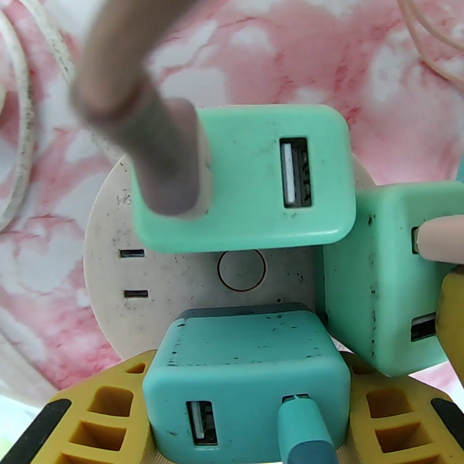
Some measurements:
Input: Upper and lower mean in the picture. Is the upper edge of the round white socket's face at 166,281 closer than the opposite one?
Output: yes
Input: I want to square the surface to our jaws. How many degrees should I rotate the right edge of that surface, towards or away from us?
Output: turn it away from us by 2 degrees
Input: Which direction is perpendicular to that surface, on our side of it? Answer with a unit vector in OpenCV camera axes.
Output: [-0.02, 0.12, -0.99]
